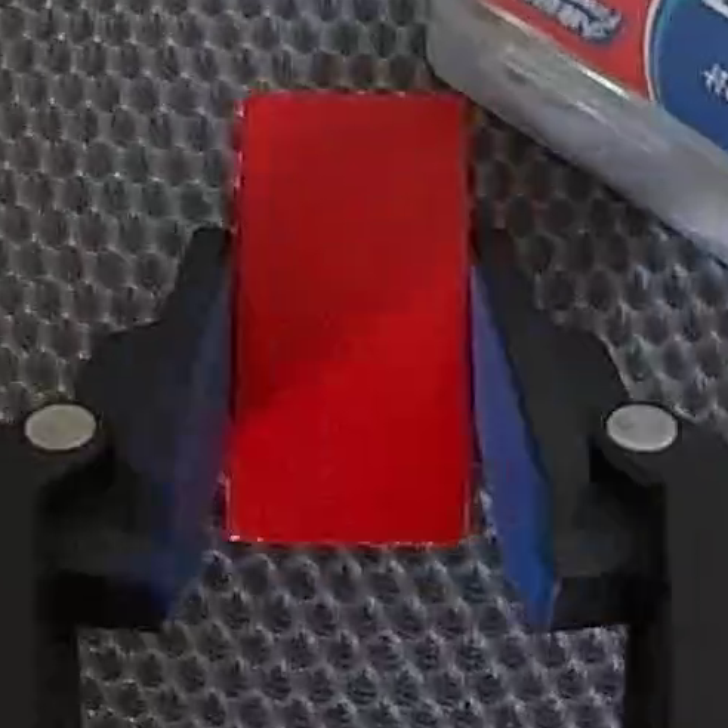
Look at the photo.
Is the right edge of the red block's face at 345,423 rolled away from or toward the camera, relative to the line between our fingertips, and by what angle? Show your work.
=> Normal (right, down, forward): (-0.02, 0.06, -1.00)
Line between the fingertips: (1.00, 0.00, 0.03)
Result: 3 degrees toward the camera
